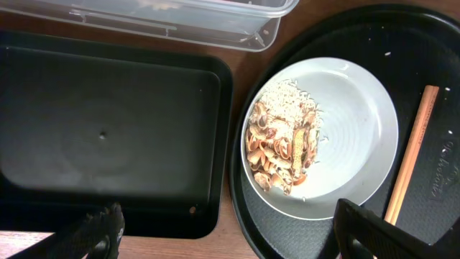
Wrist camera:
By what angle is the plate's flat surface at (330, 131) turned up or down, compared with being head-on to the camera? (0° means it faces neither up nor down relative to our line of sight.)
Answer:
down by 10 deg
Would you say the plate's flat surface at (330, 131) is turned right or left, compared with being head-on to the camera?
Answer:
right
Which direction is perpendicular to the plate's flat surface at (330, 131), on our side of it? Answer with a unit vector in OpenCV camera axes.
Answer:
(0.11, 0.14, -0.98)
